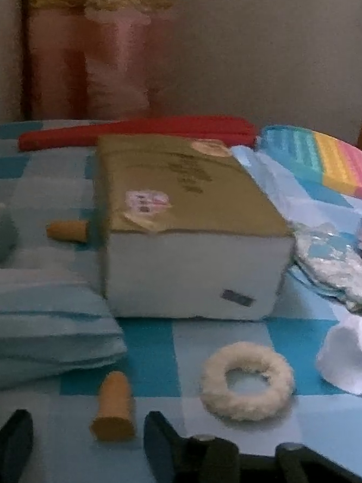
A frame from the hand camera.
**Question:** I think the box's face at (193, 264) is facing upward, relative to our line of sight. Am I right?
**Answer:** Nope.

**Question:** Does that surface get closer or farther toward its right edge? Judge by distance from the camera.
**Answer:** Farther.

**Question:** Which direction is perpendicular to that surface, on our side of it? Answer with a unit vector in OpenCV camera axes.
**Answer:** x=0.21, y=0.52, z=-0.83

